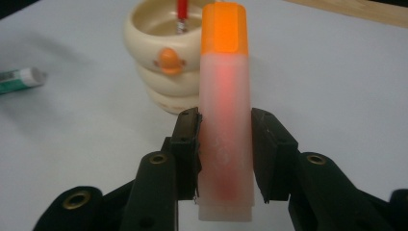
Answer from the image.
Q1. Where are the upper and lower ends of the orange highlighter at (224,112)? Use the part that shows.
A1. (220,2) and (228,220)

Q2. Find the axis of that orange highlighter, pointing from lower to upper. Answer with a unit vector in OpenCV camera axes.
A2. [-0.02, -0.99, 0.17]

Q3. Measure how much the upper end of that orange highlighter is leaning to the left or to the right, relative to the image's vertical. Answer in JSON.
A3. {"direction": "left", "degrees": 2}

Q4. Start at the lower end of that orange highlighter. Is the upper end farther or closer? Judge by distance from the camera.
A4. farther

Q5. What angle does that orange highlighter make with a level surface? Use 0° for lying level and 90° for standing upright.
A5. 24°

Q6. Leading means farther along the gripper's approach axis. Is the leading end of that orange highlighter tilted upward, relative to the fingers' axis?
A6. yes

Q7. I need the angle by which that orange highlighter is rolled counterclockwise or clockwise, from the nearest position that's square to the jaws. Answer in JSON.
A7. {"direction": "CCW", "degrees": 1}

